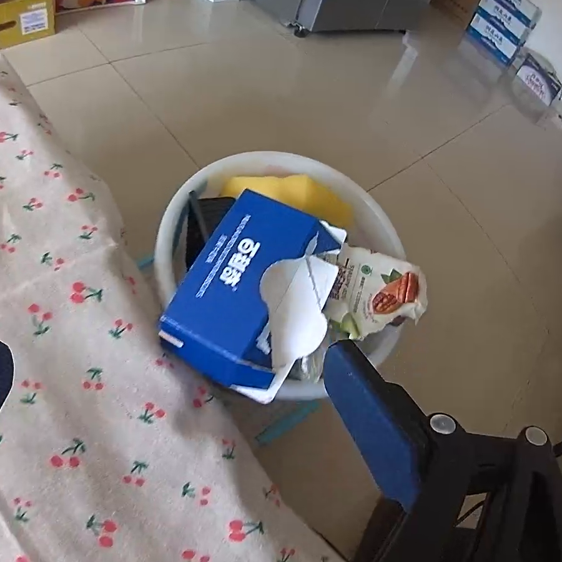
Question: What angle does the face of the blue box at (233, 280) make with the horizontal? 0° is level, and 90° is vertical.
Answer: 21°

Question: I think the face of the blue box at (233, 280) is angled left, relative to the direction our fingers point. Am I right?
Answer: yep

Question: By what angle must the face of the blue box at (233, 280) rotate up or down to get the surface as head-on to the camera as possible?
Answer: turn it down by 20°

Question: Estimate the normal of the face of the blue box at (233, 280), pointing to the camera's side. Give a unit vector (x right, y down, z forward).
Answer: (0.06, -0.34, -0.94)

